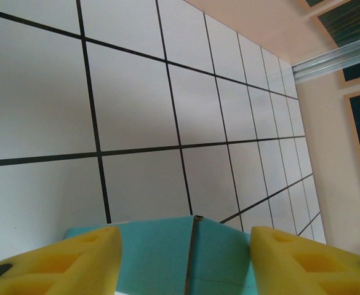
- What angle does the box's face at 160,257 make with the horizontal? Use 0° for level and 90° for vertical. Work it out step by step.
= Normal (right, down, forward): (-0.60, -0.28, -0.75)
Up: (0.72, -0.16, -0.67)
Result: 84 degrees
